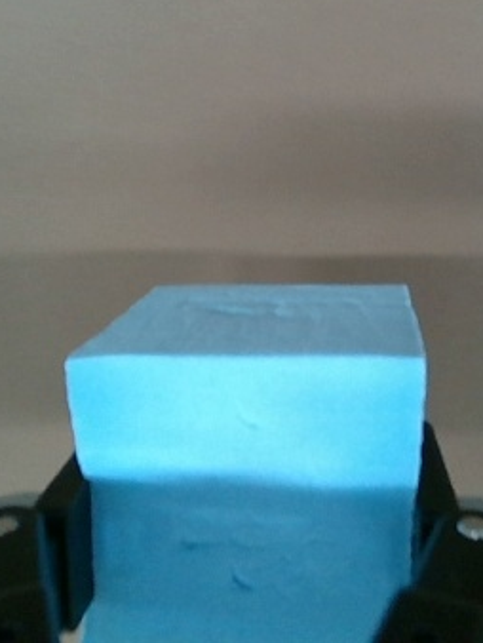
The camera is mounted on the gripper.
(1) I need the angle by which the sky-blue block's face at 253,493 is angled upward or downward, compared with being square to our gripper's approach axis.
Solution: 2° up
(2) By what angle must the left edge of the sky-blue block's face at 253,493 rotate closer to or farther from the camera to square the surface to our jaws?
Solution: turn it 2° closer to the camera
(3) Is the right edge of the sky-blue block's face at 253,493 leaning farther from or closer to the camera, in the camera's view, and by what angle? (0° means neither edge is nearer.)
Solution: 7° closer
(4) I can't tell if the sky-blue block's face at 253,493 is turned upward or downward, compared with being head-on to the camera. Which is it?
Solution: down
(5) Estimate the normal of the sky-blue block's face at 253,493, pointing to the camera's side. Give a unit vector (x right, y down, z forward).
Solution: (-0.12, 0.26, -0.96)
